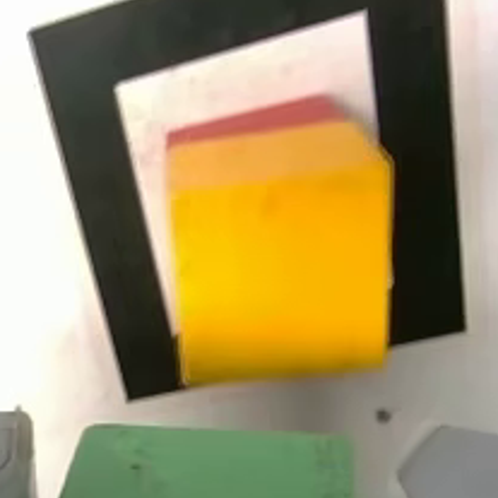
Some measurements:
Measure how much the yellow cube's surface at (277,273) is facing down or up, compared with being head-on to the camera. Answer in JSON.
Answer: {"direction": "down", "degrees": 16}
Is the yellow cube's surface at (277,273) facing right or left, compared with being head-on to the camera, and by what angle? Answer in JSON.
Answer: {"direction": "right", "degrees": 7}
